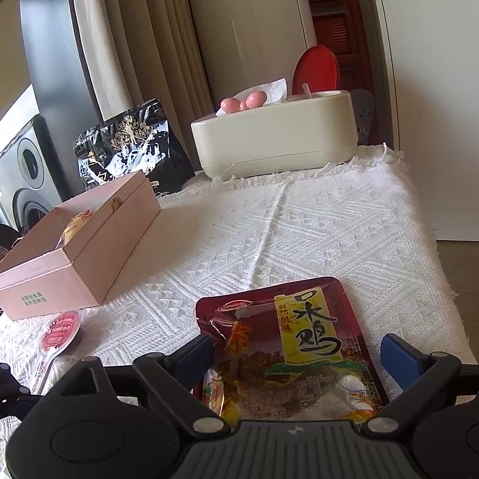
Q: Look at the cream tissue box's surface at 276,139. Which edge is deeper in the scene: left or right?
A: the left edge
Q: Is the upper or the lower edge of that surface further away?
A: the lower edge
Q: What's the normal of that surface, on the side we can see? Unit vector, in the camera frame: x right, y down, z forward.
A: (-0.28, 0.55, -0.79)
